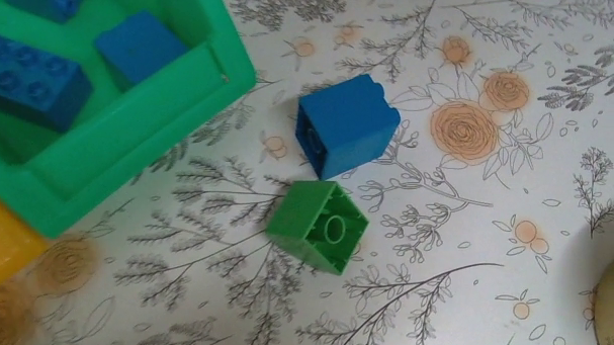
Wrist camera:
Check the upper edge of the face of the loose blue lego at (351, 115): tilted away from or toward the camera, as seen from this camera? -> Away from the camera.
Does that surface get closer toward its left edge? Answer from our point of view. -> Yes.
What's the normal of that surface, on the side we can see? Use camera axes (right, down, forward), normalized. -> (0.07, -0.45, -0.89)
